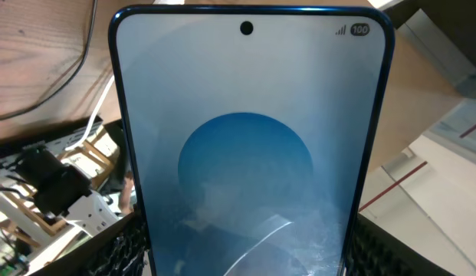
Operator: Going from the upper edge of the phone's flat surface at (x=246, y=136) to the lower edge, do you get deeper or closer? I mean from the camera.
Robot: deeper
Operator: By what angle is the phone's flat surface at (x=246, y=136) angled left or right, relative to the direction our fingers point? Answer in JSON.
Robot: {"direction": "left", "degrees": 3}
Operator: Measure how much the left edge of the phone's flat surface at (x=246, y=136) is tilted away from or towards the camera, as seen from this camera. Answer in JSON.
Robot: {"direction": "away", "degrees": 4}
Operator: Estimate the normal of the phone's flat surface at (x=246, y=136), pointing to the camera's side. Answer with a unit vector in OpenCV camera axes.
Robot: (-0.09, 0.38, -0.92)
